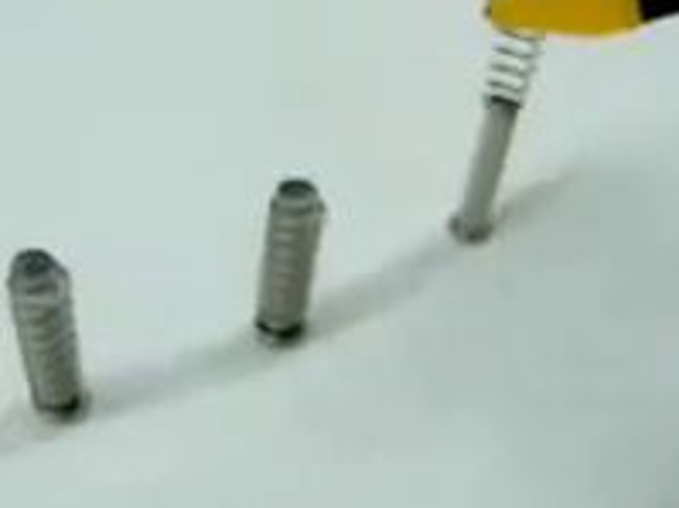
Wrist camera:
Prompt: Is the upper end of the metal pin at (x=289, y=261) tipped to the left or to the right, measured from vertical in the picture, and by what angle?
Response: 8° right

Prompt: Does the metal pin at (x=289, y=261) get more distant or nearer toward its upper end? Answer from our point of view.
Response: nearer

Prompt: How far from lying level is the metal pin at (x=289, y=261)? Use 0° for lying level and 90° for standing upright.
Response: 89°

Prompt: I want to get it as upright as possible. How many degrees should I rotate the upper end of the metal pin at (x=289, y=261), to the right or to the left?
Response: turn it 1° left

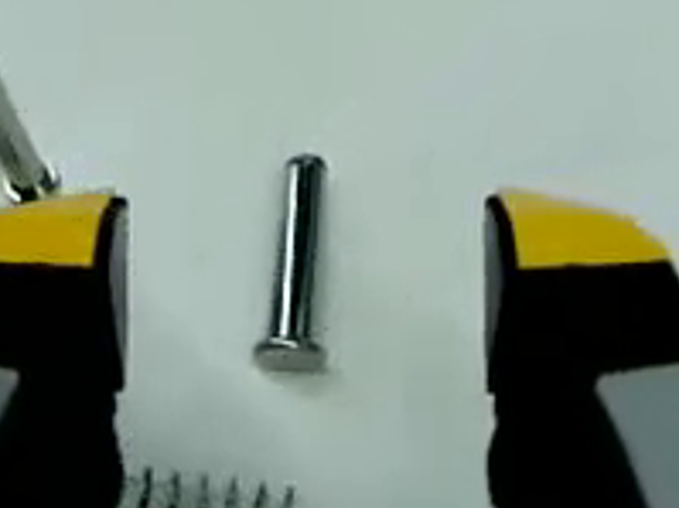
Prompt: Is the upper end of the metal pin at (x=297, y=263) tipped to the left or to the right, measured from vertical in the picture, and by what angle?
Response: 5° right

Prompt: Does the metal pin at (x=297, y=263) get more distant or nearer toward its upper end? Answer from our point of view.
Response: more distant

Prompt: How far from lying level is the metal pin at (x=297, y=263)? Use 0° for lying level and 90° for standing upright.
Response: 6°

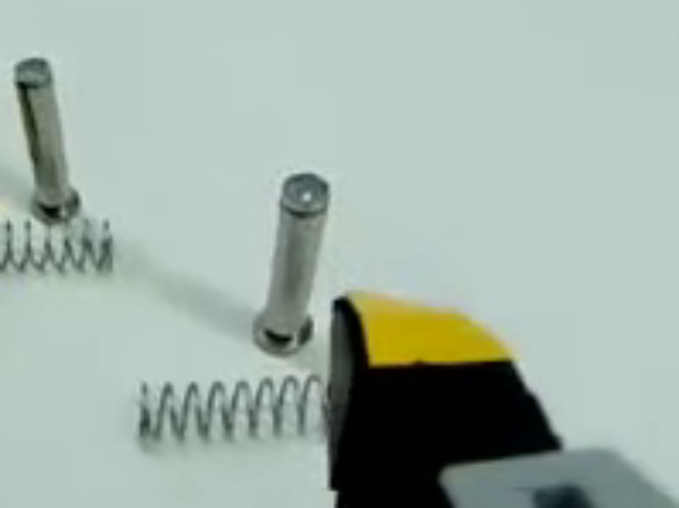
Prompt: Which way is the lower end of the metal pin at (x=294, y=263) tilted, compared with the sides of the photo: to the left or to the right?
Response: left

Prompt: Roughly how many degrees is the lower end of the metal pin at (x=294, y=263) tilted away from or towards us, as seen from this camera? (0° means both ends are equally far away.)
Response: 52° away

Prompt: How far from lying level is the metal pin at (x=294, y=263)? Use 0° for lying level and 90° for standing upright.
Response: 90°

